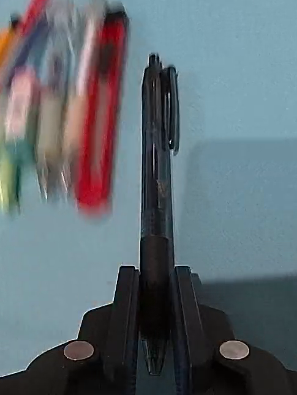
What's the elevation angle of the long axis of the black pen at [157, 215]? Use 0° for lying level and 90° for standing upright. 5°.
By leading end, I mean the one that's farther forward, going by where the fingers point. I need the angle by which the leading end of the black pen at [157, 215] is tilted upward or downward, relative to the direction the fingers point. 43° up.
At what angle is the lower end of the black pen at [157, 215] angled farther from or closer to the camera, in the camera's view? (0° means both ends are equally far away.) 32° closer.
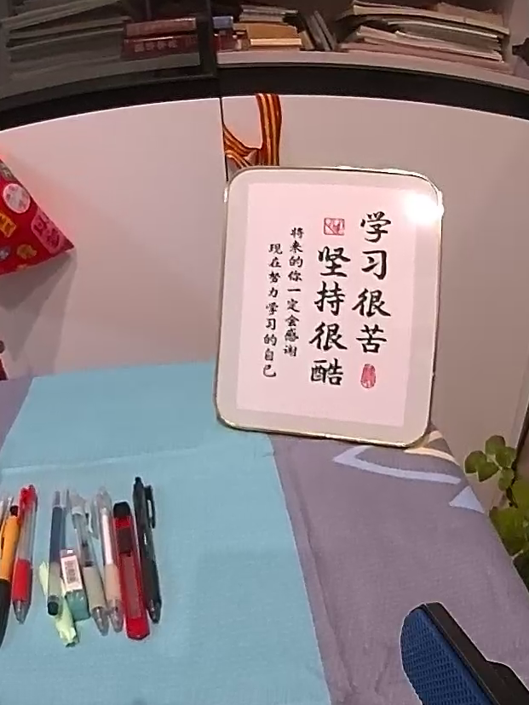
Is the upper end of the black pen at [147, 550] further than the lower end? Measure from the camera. Yes.
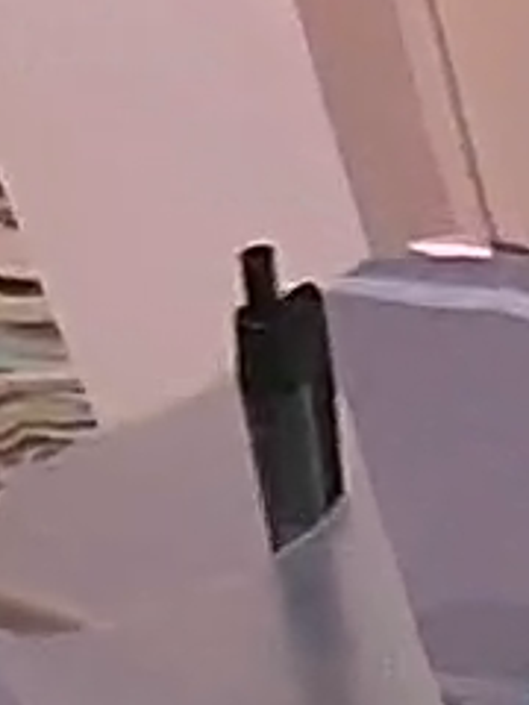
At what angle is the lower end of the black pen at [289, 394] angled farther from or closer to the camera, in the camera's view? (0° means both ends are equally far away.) 30° farther.
